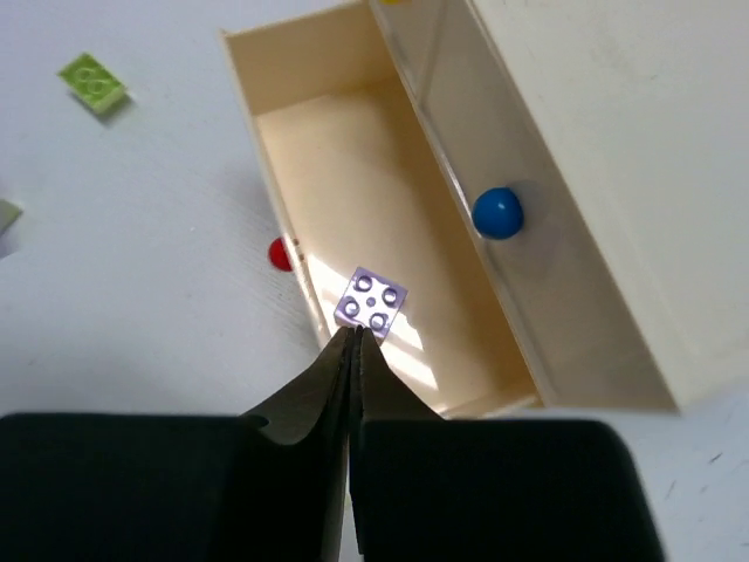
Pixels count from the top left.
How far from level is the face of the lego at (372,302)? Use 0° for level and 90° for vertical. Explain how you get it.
Normal (right, down, forward): (0.03, -0.21, -0.98)
Up: (0.05, -0.25, -0.97)
Result: 3 deg.
